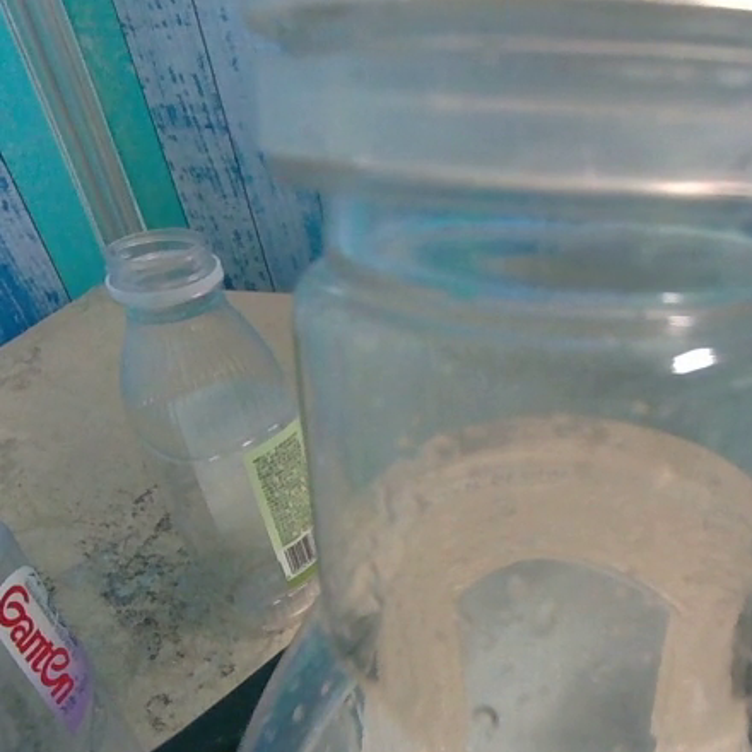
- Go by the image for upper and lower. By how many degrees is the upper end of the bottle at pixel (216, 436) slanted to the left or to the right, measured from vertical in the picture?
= 19° left
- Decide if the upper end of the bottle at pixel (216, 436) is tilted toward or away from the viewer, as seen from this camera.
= Toward
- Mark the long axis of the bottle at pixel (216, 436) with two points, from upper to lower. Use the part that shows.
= (146, 232) and (283, 628)
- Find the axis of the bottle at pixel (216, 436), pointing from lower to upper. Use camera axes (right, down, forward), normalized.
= x=-0.16, y=-0.88, z=-0.45
